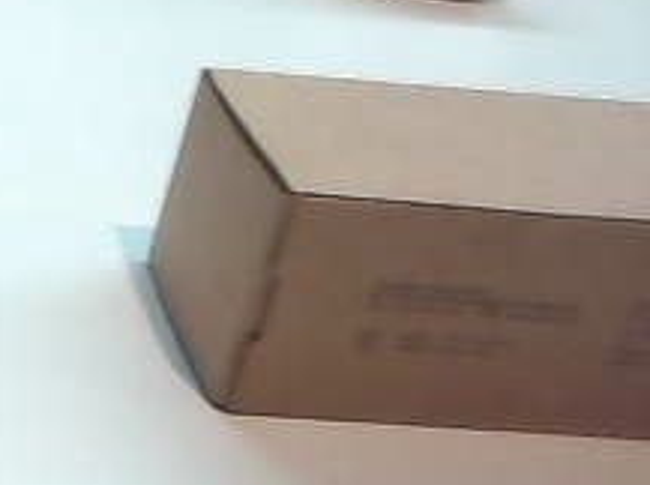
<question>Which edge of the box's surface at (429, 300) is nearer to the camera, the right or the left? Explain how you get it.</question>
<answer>Normal (right, down, forward): x=0.36, y=0.54, z=-0.76
Result: left</answer>
